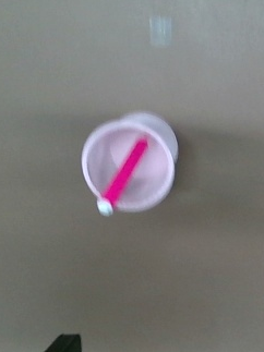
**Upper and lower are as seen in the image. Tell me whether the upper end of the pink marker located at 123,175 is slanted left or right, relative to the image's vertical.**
Right.

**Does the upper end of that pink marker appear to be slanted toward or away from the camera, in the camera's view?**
Away.

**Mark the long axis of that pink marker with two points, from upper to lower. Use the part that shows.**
145,138 and 101,213

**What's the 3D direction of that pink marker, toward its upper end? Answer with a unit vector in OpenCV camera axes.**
x=0.40, y=-0.72, z=0.57

